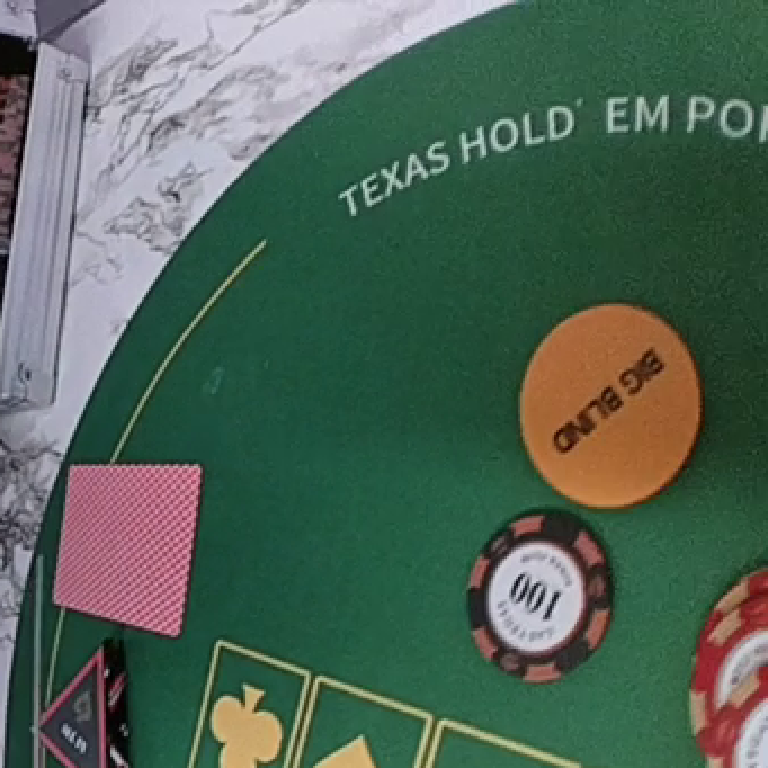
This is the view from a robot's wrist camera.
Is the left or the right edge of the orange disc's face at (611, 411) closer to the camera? the right edge
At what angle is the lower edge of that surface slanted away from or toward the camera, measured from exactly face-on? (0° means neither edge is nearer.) 13° toward the camera
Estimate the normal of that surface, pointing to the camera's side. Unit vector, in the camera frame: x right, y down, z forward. (-0.53, -0.22, -0.82)
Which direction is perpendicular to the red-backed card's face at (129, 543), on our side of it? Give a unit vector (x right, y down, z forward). (-0.55, -0.24, -0.80)
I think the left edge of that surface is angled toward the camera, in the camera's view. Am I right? no
